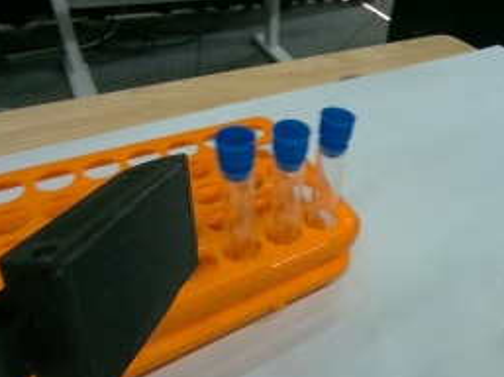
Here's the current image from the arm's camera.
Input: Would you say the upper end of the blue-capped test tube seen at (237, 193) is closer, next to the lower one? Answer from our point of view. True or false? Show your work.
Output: Ends: upper (234, 126); lower (240, 261)
Axis, lower to upper (right, down, forward): [-0.01, -0.71, -0.71]
Result: True
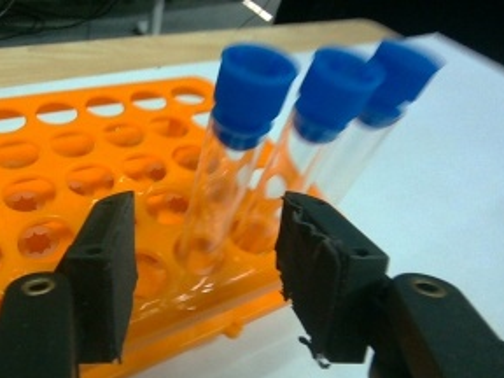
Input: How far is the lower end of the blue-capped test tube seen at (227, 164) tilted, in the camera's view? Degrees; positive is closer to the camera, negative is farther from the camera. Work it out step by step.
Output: Ends: lower (193, 273); upper (264, 46)
Axis, upper to lower (right, down, forward): [-0.27, 0.68, 0.69]
Result: -46
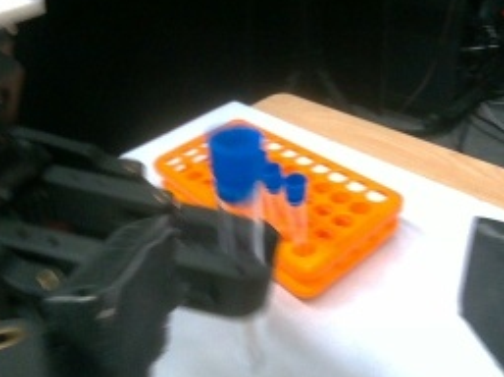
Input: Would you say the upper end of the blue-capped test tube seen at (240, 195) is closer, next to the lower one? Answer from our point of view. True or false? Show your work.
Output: Ends: upper (236, 127); lower (243, 263)
Axis, lower to upper (right, down, forward): [-0.03, -0.87, -0.49]
Result: True
